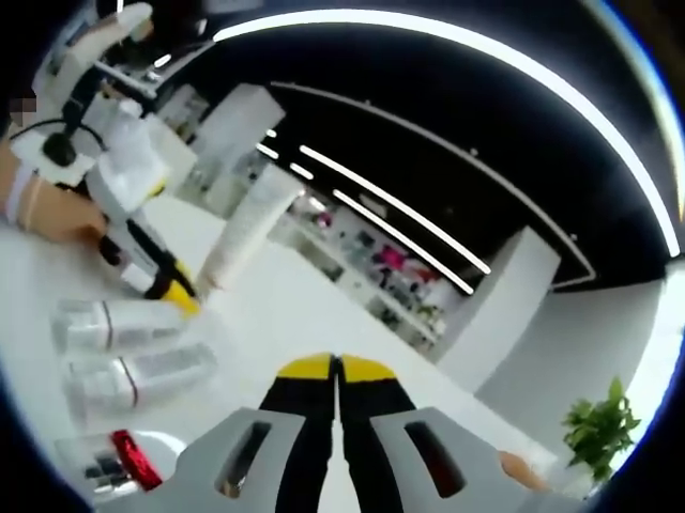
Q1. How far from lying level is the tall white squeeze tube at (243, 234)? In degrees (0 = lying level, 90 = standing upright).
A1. 89°

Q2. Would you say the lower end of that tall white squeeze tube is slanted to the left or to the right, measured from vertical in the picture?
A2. Left

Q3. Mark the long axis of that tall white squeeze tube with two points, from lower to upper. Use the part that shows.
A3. (203, 299) and (288, 173)

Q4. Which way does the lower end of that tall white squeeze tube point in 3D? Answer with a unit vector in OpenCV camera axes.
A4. x=-0.61, y=0.79, z=0.03

